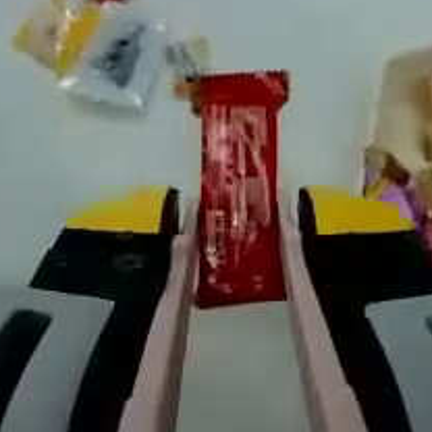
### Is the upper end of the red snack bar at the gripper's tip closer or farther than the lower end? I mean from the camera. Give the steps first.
Ends: upper (238, 71); lower (240, 307)
Axis, lower to upper (right, down, forward): x=0.02, y=-0.96, z=0.27
Result: farther

